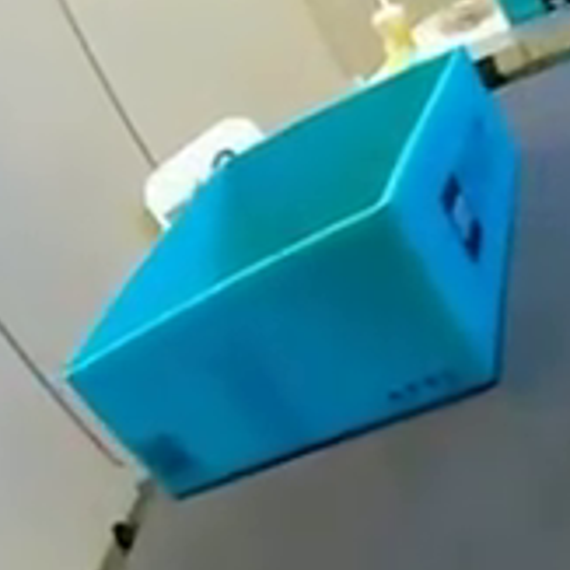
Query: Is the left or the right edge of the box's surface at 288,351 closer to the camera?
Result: The right edge
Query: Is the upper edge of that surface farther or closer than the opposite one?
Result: Closer
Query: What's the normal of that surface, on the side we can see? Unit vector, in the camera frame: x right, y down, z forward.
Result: [-0.26, 0.55, -0.79]
